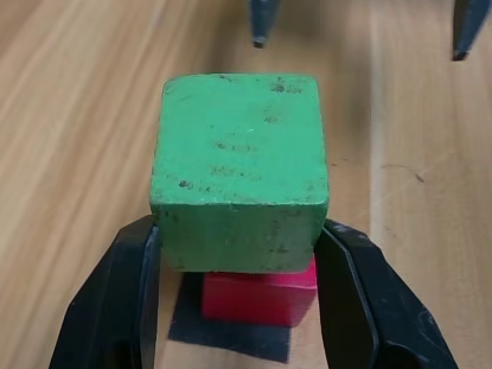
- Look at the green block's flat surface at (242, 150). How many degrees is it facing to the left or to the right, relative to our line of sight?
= left by 3°
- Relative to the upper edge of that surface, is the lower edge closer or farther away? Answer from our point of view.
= closer
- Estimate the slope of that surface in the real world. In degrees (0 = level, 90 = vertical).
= 11°
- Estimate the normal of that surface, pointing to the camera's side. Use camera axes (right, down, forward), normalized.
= (-0.03, -0.50, -0.87)
